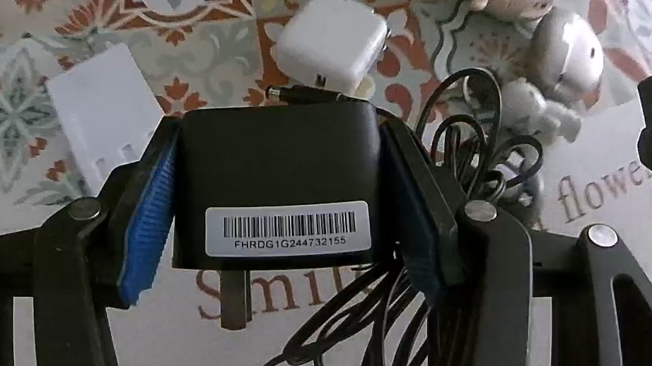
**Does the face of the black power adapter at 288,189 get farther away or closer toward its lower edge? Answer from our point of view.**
Closer.

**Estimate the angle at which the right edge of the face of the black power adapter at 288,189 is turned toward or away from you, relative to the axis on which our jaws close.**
5° toward.

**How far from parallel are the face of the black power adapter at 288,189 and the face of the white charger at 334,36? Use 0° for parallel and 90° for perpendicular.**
5°.

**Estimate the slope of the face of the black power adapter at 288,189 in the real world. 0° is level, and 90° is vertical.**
7°.

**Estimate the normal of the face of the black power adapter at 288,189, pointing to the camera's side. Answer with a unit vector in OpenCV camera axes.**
x=0.02, y=-0.27, z=-0.96

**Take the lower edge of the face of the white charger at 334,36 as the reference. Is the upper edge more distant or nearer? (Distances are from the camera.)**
More distant.

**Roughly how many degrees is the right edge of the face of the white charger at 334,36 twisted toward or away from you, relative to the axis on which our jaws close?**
1° toward.

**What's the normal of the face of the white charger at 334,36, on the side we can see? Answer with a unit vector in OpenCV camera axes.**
x=0.10, y=-0.28, z=-0.95

